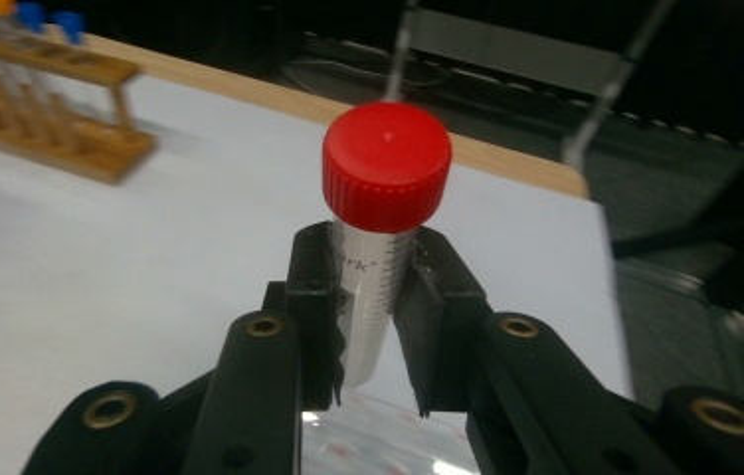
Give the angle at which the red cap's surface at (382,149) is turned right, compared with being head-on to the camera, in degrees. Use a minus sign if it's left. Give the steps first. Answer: Normal (right, down, forward): (0.07, -0.51, -0.86)
Result: 6
